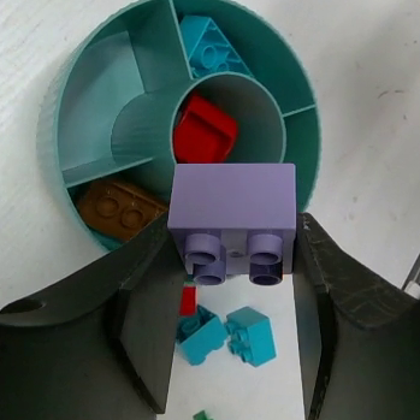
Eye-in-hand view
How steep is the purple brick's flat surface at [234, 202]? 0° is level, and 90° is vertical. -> 45°
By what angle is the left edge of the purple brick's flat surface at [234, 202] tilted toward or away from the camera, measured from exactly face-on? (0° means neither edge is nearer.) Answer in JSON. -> {"direction": "away", "degrees": 5}
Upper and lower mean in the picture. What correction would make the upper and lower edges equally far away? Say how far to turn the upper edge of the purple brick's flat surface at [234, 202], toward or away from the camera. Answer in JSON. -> {"turn": "toward", "degrees": 26}
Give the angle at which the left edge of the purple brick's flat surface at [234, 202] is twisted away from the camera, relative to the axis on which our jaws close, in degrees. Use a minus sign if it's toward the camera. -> 2
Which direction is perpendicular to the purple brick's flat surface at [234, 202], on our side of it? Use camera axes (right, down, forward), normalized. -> x=-0.12, y=-0.43, z=-0.89
